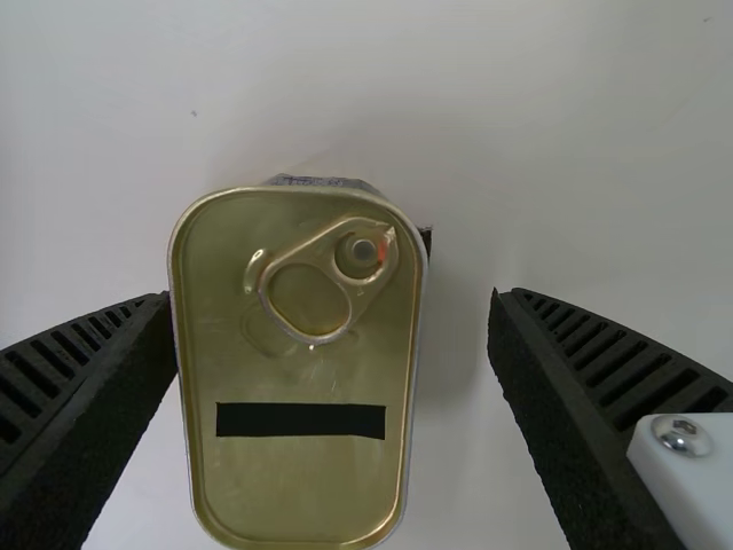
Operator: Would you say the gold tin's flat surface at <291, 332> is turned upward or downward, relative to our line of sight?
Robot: Down.
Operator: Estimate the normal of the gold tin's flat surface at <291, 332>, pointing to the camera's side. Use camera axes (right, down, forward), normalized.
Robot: (0.05, 0.33, -0.94)
